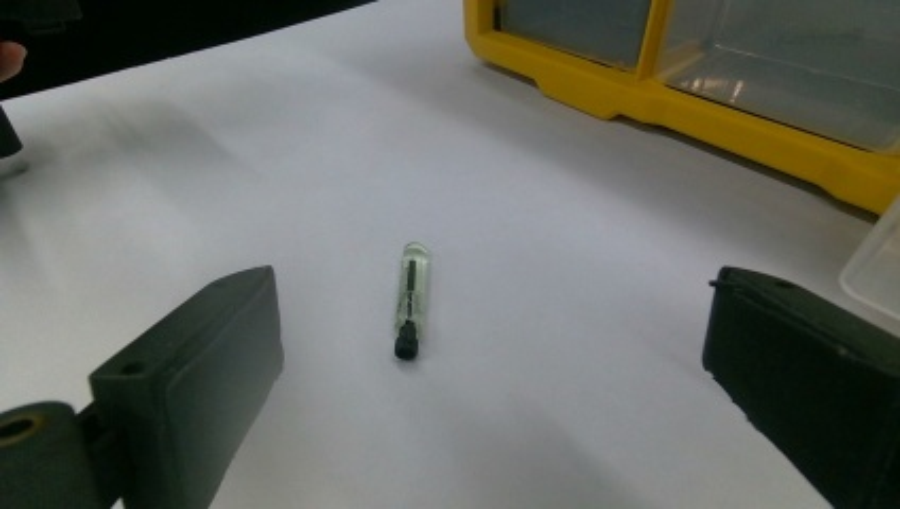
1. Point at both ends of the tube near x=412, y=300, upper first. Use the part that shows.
x=419, y=243 and x=405, y=359
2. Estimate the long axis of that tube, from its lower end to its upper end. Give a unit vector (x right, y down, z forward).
[0.02, -0.64, 0.77]
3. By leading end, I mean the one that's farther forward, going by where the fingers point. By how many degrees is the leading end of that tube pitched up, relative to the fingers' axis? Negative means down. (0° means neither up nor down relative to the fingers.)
21
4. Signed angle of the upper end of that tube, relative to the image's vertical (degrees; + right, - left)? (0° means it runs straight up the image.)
7
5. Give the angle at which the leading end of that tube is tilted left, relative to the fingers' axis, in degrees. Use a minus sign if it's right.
-1
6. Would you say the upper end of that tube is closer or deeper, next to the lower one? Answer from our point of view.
deeper
